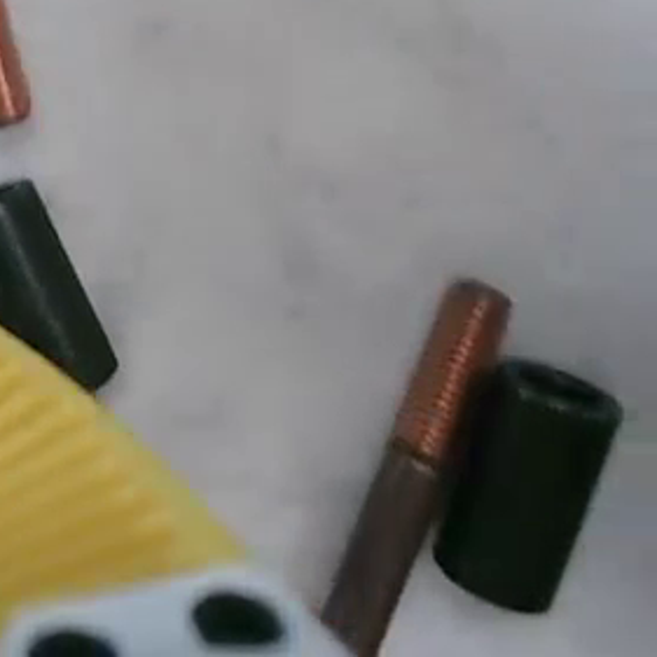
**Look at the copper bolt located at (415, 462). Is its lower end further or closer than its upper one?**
Further

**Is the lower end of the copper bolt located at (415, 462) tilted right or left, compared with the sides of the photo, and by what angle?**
Left by 21 degrees

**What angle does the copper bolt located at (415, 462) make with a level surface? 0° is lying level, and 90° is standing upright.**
2 degrees

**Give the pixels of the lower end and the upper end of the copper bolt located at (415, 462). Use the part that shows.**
(345, 648) and (482, 284)

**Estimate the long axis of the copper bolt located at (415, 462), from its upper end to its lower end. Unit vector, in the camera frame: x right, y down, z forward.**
[-0.34, 0.91, 0.24]

